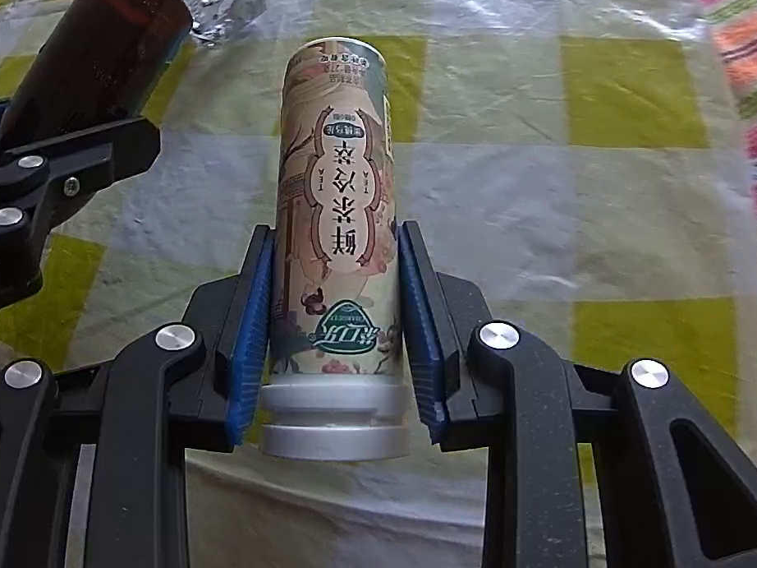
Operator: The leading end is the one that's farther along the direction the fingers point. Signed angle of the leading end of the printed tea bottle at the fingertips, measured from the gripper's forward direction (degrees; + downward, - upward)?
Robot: -41
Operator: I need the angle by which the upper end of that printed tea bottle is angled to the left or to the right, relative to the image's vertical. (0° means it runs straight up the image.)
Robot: 0 deg
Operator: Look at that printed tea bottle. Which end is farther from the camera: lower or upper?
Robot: Upper
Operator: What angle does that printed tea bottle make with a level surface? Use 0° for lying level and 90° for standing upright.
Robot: 4 deg
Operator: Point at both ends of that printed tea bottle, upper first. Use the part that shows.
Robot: (336, 38) and (337, 460)
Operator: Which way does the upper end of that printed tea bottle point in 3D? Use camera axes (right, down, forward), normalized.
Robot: [-0.04, -0.96, 0.27]
